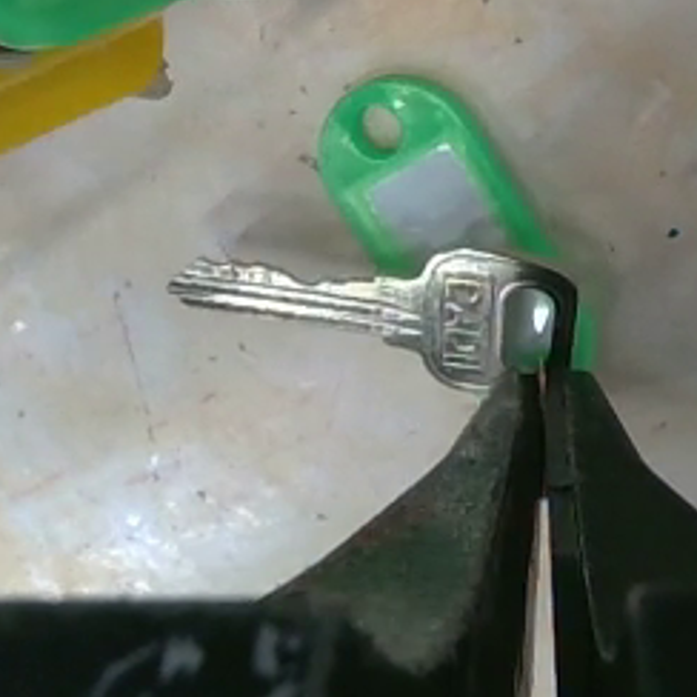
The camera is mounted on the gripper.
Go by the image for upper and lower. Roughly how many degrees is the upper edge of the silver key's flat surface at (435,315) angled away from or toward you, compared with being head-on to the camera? Toward by 19 degrees.
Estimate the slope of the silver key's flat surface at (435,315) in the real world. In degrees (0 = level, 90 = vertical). 9 degrees.
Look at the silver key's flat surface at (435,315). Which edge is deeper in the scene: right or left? Left.
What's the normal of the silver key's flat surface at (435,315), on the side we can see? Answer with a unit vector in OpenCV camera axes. (-0.38, 0.34, -0.86)
